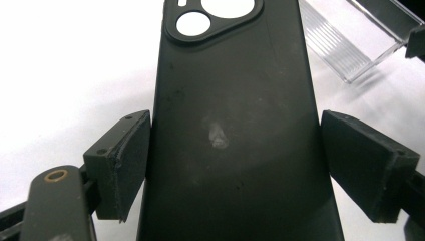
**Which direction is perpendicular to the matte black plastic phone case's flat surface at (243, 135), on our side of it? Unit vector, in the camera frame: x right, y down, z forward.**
x=-0.05, y=-0.33, z=-0.94

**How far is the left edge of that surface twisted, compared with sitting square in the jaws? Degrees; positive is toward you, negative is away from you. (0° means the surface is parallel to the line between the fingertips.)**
-3

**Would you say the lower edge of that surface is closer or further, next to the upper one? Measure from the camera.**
Closer

